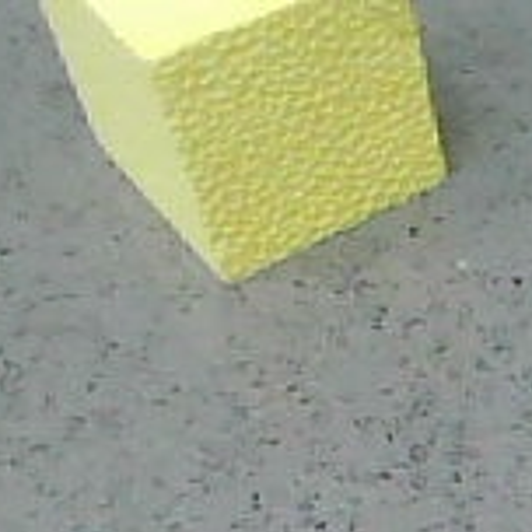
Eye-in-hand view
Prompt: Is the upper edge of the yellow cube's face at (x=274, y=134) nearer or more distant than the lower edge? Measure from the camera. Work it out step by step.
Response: Normal (right, down, forward): [0.46, 0.53, -0.71]
Result: Nearer

